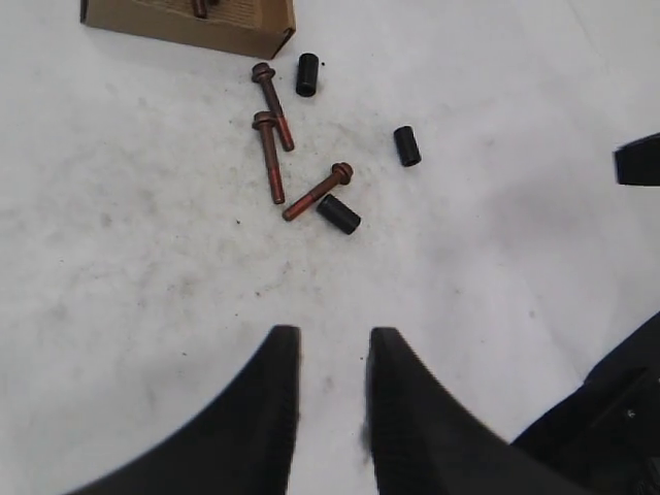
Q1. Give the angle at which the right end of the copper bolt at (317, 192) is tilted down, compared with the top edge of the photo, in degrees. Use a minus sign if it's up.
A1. -38

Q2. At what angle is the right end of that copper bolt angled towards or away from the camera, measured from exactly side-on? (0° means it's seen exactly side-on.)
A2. Away by 33 degrees

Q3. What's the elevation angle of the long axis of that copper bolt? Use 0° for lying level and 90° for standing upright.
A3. 3 degrees

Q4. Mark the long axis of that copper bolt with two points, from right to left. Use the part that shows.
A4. (350, 166) and (284, 219)

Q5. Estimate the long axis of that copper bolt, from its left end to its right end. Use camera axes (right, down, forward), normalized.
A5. x=0.65, y=-0.58, z=0.50

